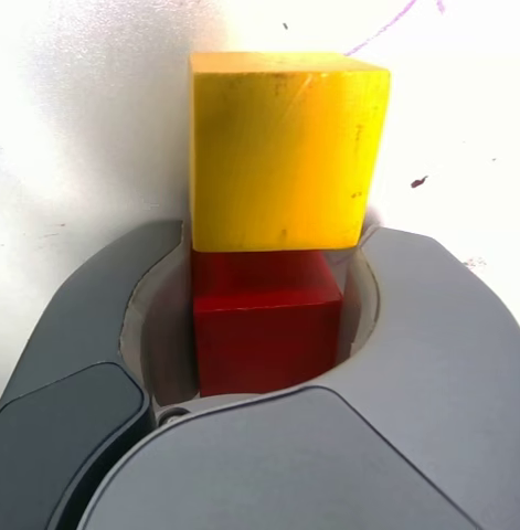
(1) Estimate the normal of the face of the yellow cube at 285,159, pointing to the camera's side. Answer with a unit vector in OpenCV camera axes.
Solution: (0.13, 0.50, -0.86)
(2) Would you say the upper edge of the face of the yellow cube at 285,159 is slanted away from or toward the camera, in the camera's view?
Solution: toward
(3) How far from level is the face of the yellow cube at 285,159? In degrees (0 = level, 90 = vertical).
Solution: 3°
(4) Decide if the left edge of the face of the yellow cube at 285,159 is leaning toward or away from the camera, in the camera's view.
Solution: toward
